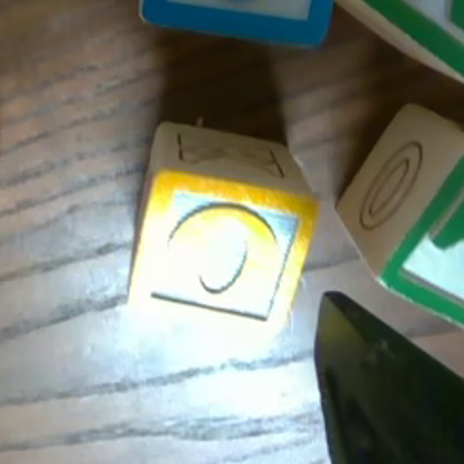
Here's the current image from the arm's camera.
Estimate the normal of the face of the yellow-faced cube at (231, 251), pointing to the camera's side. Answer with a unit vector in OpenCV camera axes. x=0.09, y=0.47, z=-0.88
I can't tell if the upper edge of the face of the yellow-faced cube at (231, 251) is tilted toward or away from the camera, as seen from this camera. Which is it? toward
